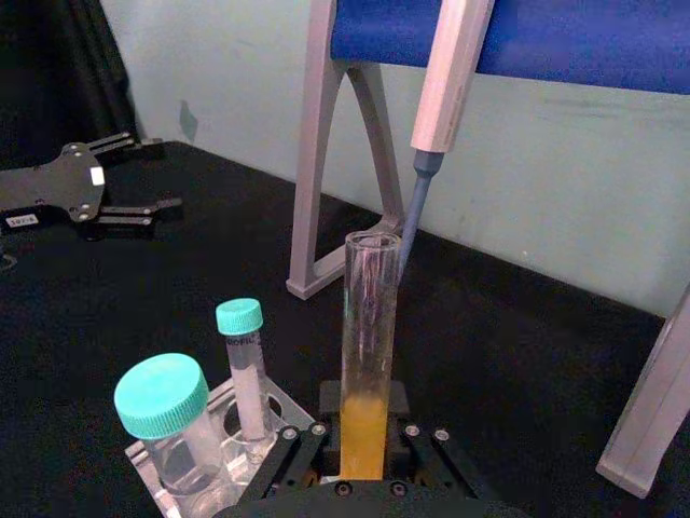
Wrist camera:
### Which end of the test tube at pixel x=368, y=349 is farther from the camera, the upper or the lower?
lower

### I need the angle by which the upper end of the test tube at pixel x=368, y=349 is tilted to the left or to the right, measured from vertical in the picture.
4° right

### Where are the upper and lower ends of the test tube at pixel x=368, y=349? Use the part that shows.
x=376, y=232 and x=359, y=480

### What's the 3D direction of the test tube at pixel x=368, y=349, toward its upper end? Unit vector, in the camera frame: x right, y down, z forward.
[0.04, -0.92, -0.39]

